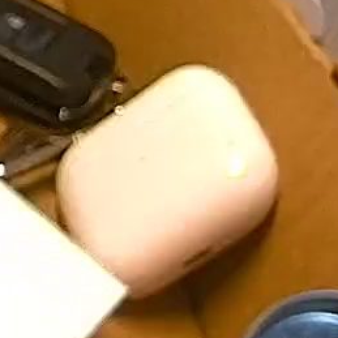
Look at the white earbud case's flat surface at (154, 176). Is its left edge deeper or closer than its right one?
deeper
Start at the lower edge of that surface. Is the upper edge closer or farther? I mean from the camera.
farther
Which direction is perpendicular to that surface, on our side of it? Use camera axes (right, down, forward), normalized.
(-0.31, -0.32, -0.89)
